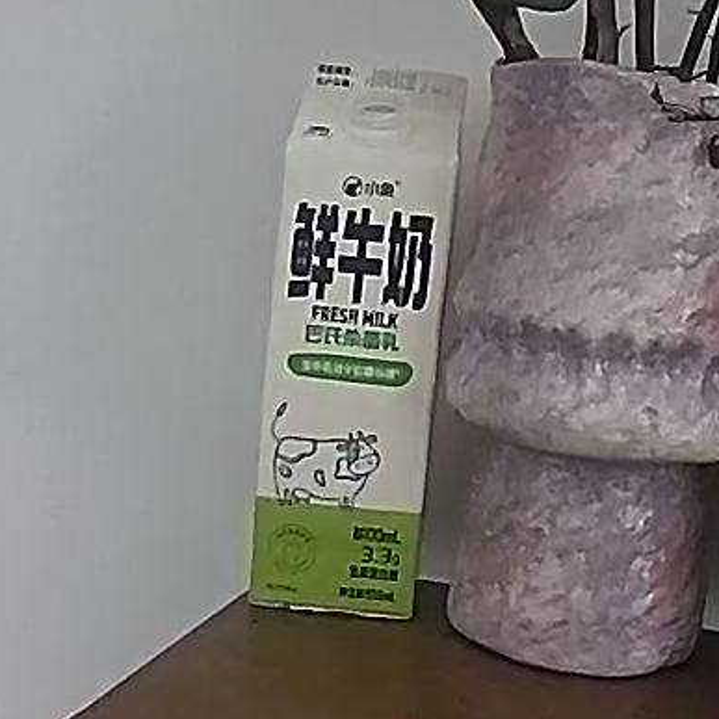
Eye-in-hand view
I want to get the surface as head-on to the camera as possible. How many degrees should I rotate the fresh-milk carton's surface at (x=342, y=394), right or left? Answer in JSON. {"turn": "right", "degrees": 6}
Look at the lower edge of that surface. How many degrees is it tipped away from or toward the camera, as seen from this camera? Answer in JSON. {"direction": "away", "degrees": 9}
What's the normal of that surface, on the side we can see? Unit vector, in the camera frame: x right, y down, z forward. x=-0.10, y=0.13, z=-0.99
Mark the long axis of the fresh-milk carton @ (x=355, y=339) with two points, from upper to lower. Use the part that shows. (x=382, y=67) and (x=335, y=613)
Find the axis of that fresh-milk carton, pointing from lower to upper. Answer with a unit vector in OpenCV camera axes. x=0.08, y=-0.99, z=-0.13
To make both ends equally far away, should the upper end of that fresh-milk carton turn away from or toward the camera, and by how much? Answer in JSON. {"turn": "away", "degrees": 7}
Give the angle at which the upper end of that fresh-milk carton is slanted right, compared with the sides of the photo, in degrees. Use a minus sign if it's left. 5
